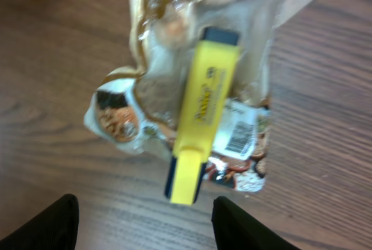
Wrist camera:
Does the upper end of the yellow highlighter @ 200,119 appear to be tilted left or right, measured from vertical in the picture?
right
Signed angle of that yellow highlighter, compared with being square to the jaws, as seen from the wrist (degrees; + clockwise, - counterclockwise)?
11
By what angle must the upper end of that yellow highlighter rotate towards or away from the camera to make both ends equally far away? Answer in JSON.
{"turn": "away", "degrees": 9}
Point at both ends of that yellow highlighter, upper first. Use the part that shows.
222,28 and 179,204
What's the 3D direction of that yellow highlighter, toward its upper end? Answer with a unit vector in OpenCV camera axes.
[0.22, -0.96, -0.17]
